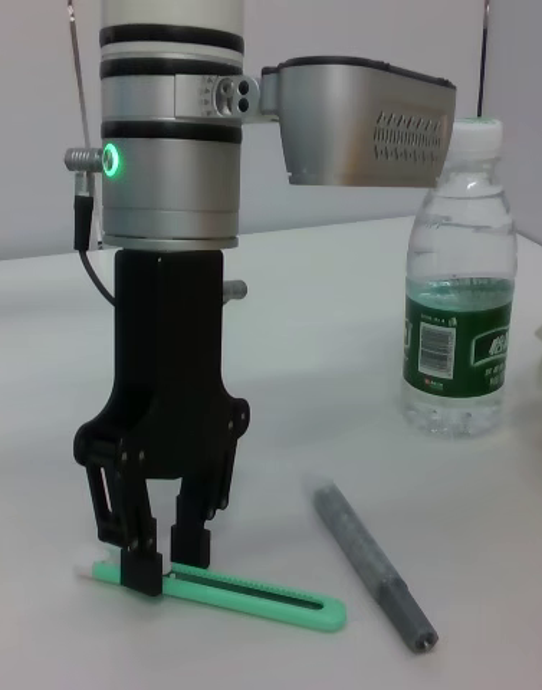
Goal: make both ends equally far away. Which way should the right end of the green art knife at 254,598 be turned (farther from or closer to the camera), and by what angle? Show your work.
Ends: right 346,618; left 162,579
Axis, left to right (right, down, forward): (0.96, 0.12, -0.26)
Result: Turn it farther from the camera by 13 degrees

